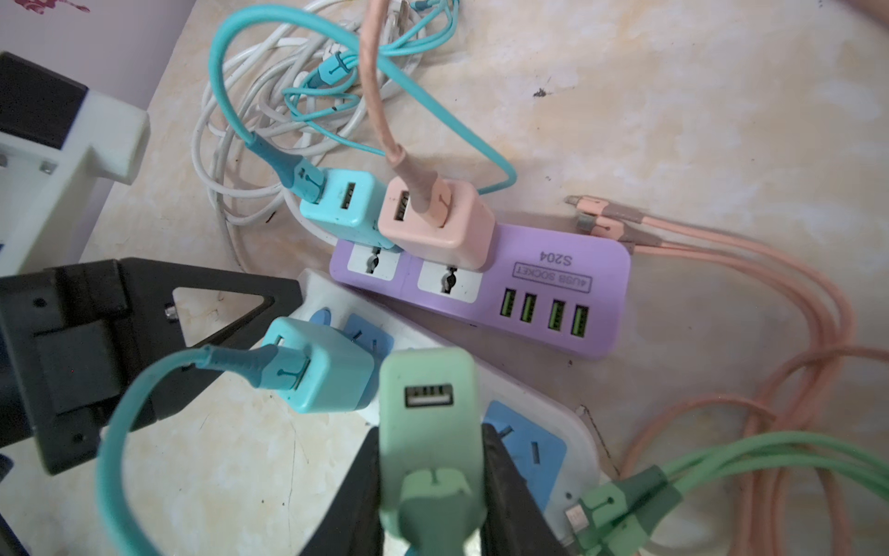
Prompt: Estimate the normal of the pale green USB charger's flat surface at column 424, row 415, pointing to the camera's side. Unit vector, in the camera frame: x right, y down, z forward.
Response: [0.08, -0.19, -0.98]

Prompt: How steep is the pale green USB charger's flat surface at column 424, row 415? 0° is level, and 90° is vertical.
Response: 25°.

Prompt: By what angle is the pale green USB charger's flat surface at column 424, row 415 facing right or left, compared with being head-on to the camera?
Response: Right by 1°.

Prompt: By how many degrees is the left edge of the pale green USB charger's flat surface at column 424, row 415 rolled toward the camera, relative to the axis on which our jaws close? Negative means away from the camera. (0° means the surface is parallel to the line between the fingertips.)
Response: 2

